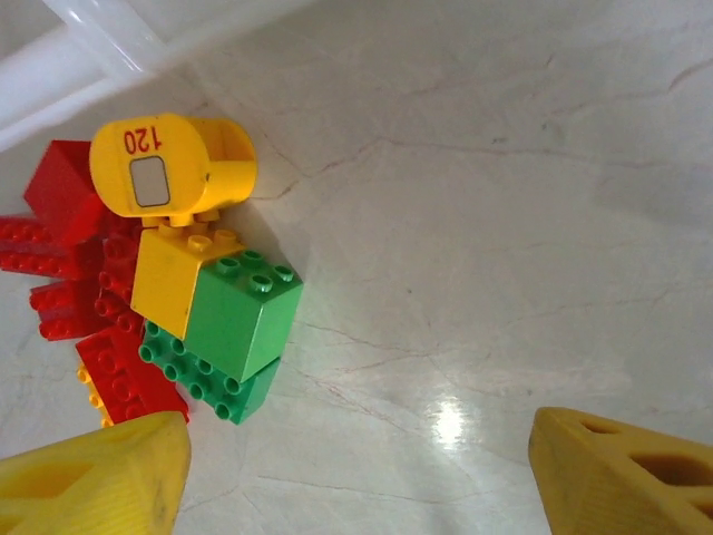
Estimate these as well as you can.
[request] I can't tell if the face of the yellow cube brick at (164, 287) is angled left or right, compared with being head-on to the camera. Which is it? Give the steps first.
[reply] Normal (right, down, forward): [-0.39, 0.22, -0.89]
Result: left
